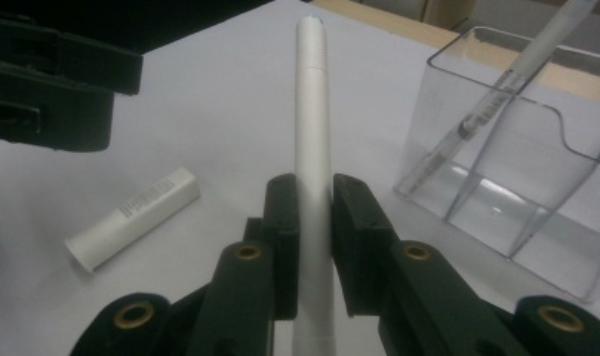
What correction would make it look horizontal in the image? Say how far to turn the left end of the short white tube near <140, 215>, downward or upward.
Turn it 34 degrees upward
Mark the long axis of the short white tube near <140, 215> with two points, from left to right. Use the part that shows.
<76, 259> and <195, 178>
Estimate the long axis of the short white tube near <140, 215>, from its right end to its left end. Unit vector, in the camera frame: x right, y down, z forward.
x=-0.67, y=0.56, z=-0.50
